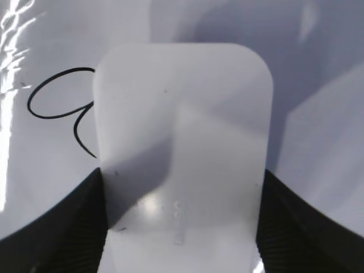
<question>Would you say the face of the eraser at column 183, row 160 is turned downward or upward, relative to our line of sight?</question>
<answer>down</answer>
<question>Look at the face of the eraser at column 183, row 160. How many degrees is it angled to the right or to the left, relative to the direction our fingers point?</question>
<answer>3 degrees left</answer>
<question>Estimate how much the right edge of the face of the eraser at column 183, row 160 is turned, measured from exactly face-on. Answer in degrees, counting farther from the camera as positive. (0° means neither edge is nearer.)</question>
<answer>-2</answer>
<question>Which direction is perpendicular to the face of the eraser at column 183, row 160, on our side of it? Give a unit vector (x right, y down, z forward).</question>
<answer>x=-0.03, y=0.33, z=-0.94</answer>
